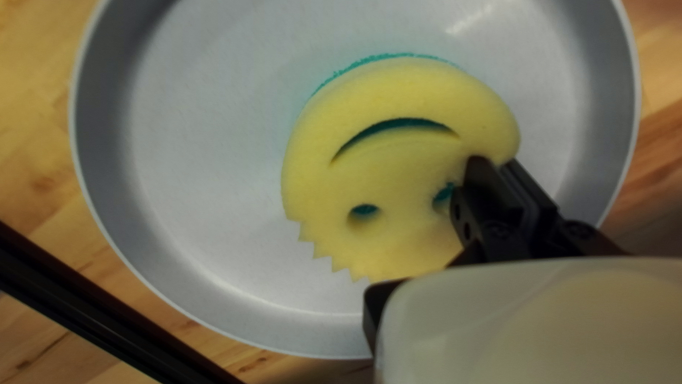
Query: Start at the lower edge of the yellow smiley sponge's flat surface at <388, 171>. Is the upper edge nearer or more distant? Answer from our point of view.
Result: Nearer
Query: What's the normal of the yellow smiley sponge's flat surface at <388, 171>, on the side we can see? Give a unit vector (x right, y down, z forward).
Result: x=0.02, y=0.56, z=-0.83
